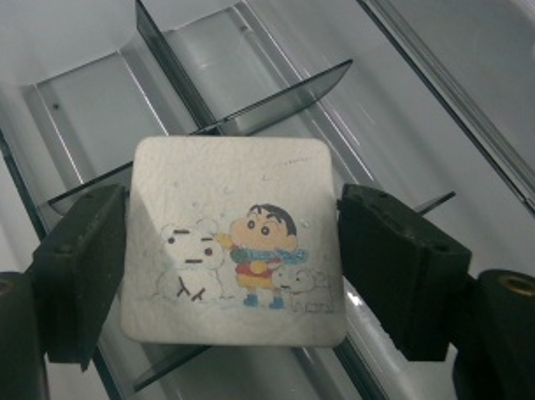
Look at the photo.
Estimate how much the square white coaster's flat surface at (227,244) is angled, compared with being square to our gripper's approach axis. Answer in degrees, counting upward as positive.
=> 33
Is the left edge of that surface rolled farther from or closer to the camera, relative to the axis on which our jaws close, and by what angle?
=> 4 degrees farther from the camera
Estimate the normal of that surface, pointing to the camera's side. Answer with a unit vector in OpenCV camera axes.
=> x=0.10, y=-0.23, z=-0.97
